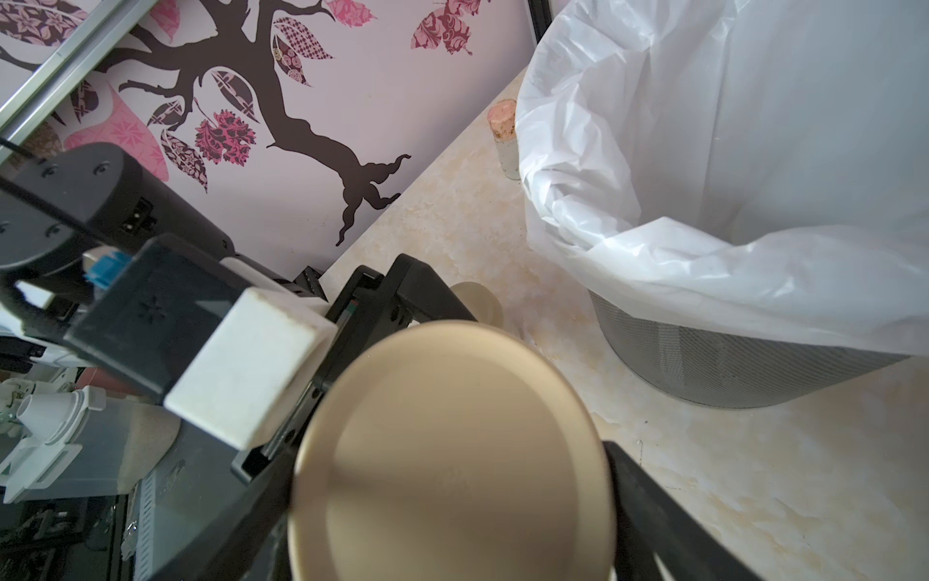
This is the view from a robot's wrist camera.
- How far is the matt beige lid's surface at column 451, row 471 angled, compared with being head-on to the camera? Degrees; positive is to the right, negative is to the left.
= -2
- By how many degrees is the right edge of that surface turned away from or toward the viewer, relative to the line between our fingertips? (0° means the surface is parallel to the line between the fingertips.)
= Toward by 2°
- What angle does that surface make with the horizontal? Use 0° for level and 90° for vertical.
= 27°
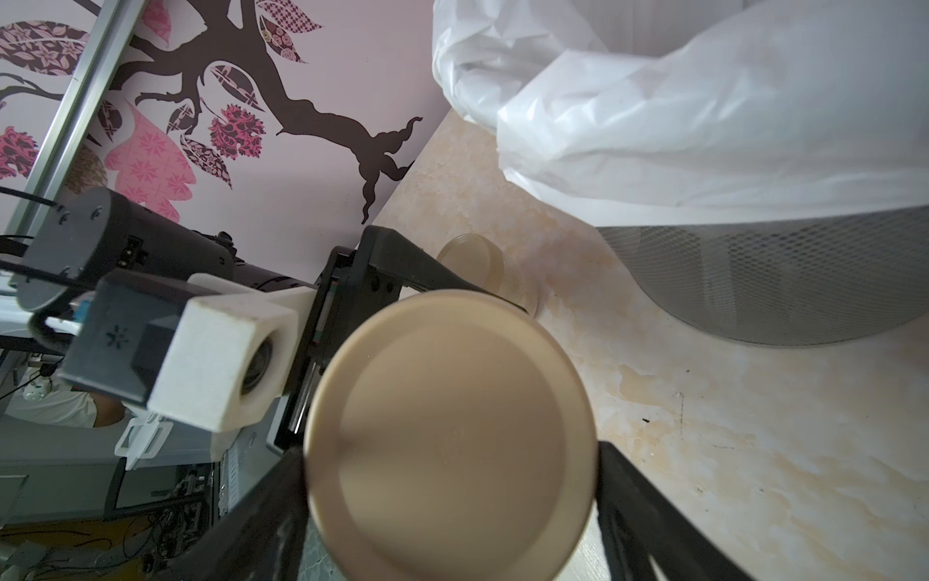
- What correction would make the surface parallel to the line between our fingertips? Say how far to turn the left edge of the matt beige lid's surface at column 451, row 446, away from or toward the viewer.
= 0°
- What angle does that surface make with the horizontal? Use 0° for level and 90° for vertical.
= 41°
